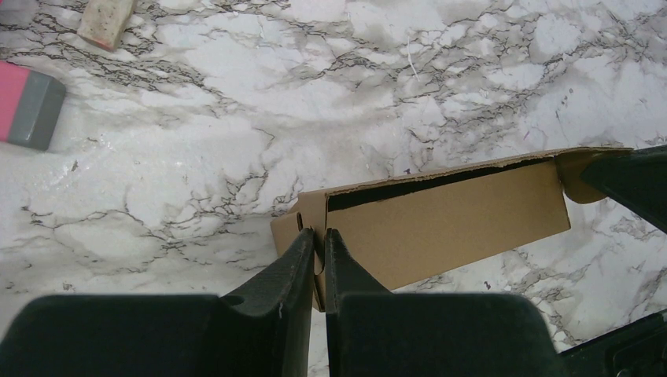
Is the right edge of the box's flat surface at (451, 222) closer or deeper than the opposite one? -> Deeper.
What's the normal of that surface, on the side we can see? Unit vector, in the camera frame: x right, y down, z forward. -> x=0.33, y=-0.02, z=-0.94
